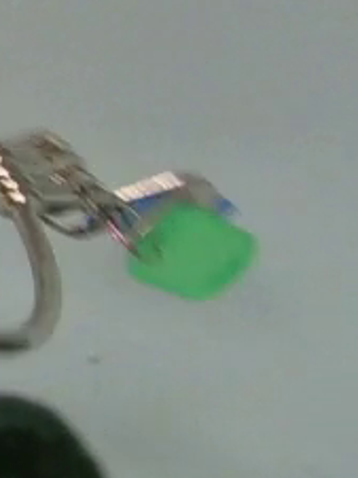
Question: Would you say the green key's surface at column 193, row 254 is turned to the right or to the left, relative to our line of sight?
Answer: Left

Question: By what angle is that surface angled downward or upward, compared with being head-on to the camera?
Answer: Down by 13°

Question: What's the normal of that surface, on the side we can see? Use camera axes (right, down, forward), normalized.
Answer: x=-0.32, y=0.21, z=-0.92

